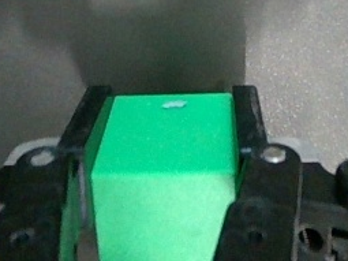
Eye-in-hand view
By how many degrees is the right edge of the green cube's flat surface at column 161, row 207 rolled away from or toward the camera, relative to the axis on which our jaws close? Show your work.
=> Normal (right, down, forward): x=-0.06, y=0.52, z=-0.85
Line between the fingertips: x=1.00, y=-0.01, z=-0.07
Result: 0 degrees
